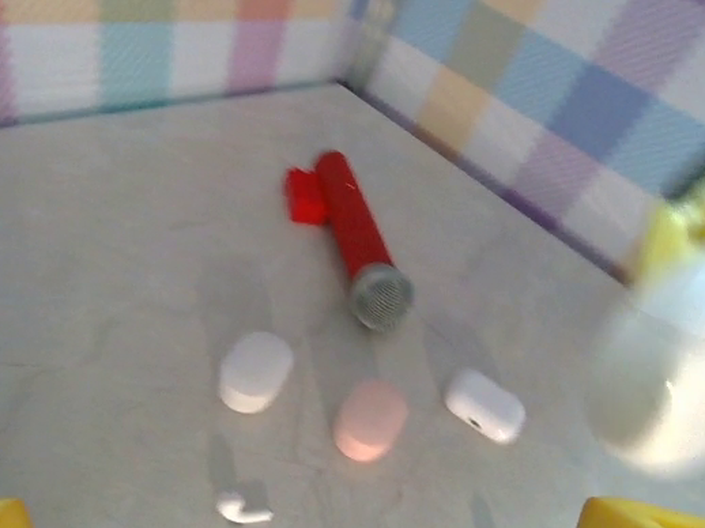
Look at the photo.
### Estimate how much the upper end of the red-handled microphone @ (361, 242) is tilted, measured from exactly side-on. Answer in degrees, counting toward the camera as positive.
-51

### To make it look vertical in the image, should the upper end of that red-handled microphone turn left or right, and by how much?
turn it 21 deg right

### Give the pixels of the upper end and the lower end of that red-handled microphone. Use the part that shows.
(326, 153) and (394, 328)

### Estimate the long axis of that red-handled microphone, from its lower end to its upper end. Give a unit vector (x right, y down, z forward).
x=-0.23, y=-0.64, z=0.74

